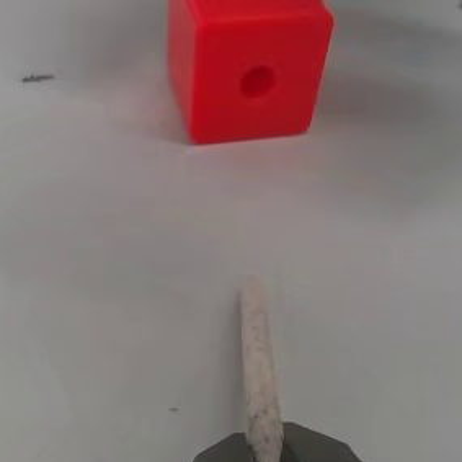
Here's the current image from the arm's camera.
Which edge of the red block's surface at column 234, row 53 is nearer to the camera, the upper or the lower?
upper

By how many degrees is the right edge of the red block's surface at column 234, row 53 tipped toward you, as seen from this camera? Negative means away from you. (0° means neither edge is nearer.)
-14

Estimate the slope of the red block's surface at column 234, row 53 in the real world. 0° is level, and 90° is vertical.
84°

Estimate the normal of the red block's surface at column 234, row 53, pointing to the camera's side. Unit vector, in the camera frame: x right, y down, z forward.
[0.21, 0.64, -0.74]

